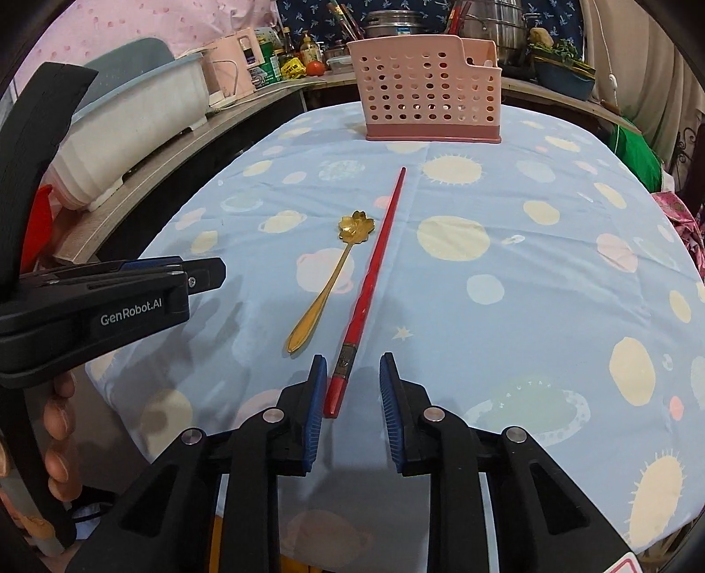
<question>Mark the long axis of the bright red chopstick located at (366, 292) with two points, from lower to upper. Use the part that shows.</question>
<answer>(327, 417) and (403, 166)</answer>
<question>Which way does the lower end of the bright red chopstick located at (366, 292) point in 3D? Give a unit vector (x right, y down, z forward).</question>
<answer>x=-0.26, y=0.76, z=-0.59</answer>
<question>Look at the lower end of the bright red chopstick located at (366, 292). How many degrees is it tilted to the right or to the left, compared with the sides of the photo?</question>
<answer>left by 17 deg</answer>
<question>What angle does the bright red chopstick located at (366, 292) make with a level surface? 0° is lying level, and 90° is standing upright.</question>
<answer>1 deg</answer>
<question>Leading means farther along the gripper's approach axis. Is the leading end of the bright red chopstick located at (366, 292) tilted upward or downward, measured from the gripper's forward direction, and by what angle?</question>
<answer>up by 39 deg</answer>
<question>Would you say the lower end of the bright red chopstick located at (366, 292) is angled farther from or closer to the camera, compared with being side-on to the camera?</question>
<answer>closer</answer>
